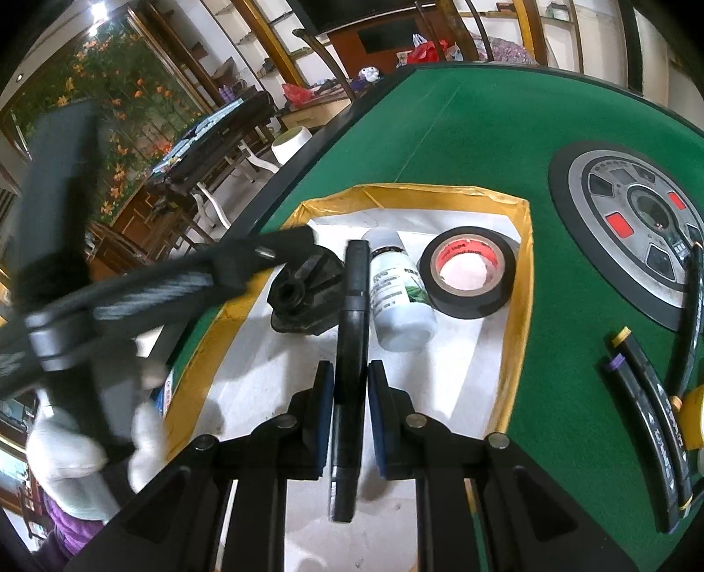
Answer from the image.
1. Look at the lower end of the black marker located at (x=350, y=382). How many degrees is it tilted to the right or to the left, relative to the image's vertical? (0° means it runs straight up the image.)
To the left by 4°
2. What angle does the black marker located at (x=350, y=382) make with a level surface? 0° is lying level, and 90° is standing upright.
7°
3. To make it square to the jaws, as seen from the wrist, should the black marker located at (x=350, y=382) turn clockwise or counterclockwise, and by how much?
Turn it counterclockwise by 5°
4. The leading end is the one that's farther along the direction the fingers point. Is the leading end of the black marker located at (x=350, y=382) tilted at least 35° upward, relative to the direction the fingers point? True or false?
True
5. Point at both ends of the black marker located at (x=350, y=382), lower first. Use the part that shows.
(x=339, y=522) and (x=360, y=239)
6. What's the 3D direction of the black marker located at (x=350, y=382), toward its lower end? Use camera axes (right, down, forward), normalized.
(-0.07, 0.91, -0.41)
